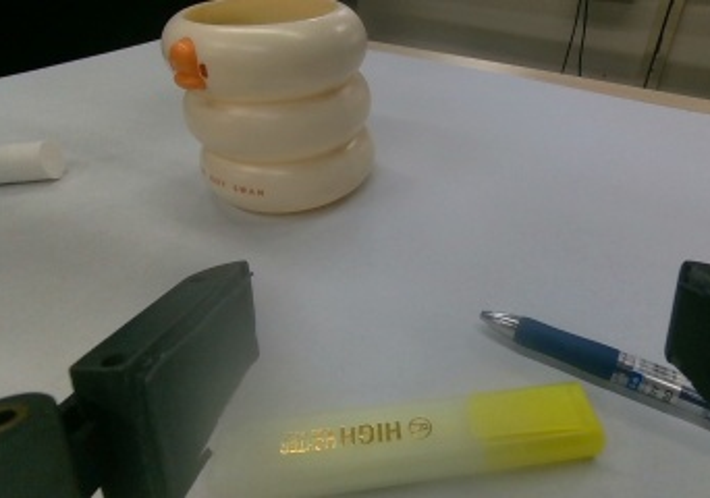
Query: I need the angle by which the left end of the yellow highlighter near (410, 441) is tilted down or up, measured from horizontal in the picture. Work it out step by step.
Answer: Ends: left (210, 463); right (600, 420)
Result: down by 6 degrees
